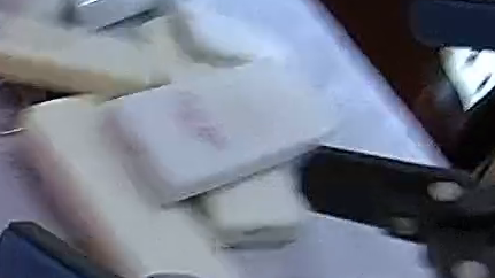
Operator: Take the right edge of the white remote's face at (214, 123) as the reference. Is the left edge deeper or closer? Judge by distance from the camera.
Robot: Closer
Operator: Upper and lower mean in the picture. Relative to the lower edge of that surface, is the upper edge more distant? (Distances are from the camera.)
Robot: Yes
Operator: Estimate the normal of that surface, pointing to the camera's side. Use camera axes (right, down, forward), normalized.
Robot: (0.42, -0.66, -0.62)
